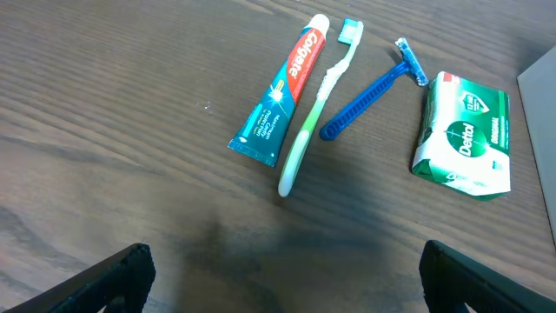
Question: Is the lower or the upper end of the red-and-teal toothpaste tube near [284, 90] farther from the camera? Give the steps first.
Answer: Ends: upper [324, 15]; lower [249, 158]
Axis, lower to upper (right, down, forward): (0.41, -0.85, 0.33)
Result: The upper end

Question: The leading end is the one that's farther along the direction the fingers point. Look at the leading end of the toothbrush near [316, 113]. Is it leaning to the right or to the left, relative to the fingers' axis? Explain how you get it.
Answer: Ends: upper [361, 22]; lower [275, 193]
Axis, lower to upper (right, down, forward): (0.42, -0.79, 0.45)
Fingers: (0.01, -0.44, 0.90)
Result: To the right

